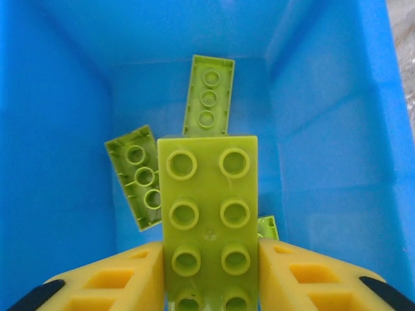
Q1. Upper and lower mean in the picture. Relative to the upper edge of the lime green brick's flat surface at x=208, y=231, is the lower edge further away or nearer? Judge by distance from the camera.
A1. further away

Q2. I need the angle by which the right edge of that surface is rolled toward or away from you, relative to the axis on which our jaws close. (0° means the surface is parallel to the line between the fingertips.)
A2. 0°

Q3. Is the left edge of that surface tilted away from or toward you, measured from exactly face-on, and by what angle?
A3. 0°

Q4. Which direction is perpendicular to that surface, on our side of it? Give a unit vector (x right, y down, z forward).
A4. x=-0.01, y=0.10, z=-1.00

